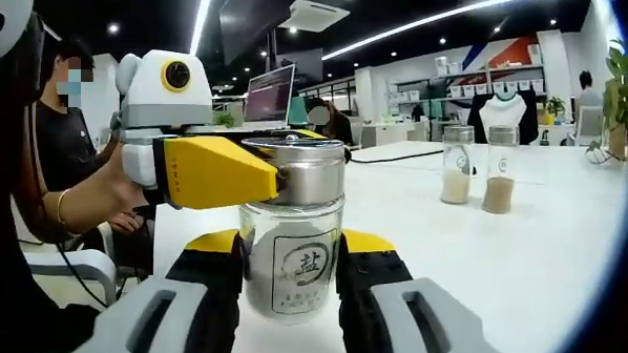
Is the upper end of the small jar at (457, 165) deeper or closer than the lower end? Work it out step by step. Ends: upper (456, 126); lower (454, 203)
Axis, lower to upper (right, down, forward): x=-0.08, y=-0.97, z=-0.22
Result: closer
